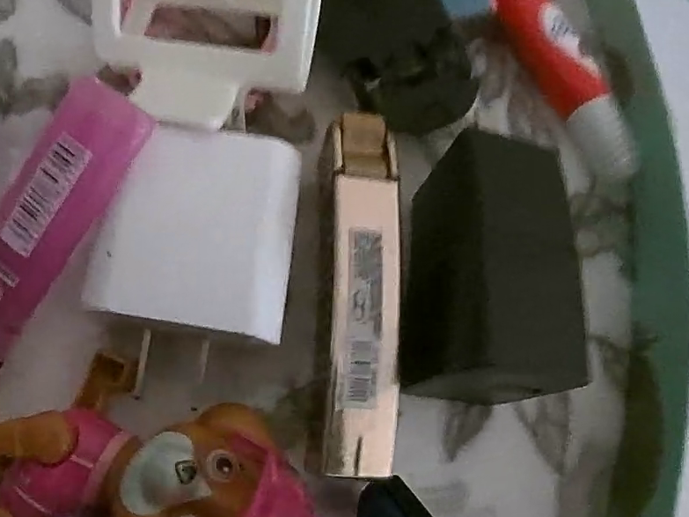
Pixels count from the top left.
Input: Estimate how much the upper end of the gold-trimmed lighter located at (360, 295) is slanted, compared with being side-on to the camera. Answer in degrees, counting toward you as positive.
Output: -12
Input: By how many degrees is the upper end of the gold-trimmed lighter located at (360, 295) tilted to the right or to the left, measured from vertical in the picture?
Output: 1 degree right
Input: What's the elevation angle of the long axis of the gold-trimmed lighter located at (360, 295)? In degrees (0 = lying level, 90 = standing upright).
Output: 3 degrees
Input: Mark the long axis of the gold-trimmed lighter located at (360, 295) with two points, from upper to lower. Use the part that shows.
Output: (354, 113) and (347, 477)
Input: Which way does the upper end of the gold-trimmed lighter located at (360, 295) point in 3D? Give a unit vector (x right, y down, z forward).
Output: [0.02, -0.97, 0.25]
